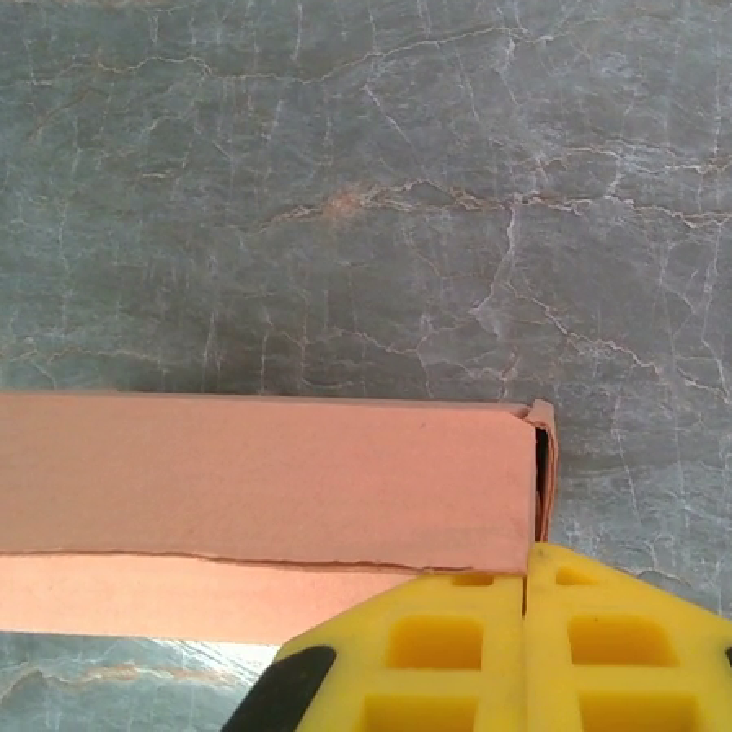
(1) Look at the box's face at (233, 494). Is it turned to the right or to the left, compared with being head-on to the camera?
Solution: left
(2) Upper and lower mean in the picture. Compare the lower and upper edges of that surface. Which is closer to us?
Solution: lower
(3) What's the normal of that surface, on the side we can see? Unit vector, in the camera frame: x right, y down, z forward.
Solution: [-0.24, -0.62, -0.75]
